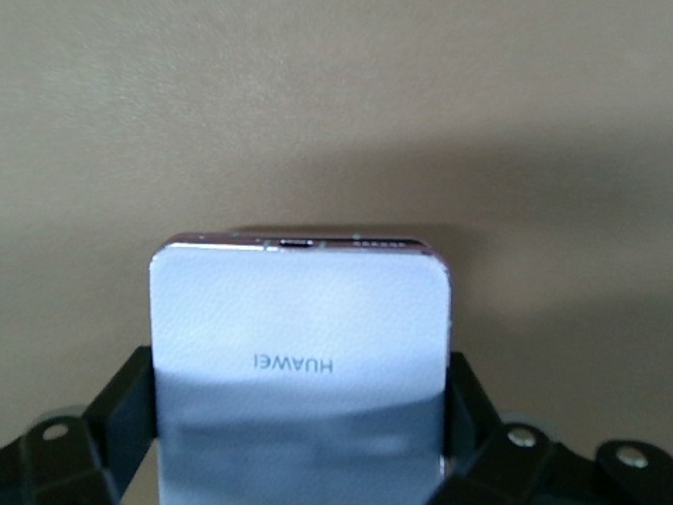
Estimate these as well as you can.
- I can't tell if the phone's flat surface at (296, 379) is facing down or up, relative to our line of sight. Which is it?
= Down.
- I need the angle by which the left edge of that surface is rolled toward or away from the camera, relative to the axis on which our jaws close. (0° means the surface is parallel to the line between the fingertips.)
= Away from the camera by 5°.
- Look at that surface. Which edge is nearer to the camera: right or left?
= The right edge.
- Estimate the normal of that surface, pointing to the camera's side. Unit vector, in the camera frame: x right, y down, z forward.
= (-0.09, 0.21, -0.97)
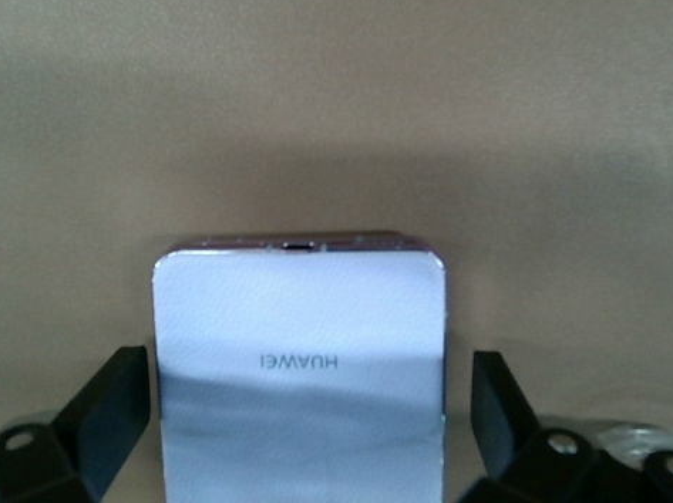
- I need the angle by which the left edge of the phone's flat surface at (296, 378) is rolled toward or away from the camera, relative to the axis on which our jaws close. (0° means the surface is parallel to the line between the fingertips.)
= Toward the camera by 2°.
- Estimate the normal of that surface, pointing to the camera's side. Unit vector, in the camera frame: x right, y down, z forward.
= (0.01, 0.25, -0.97)
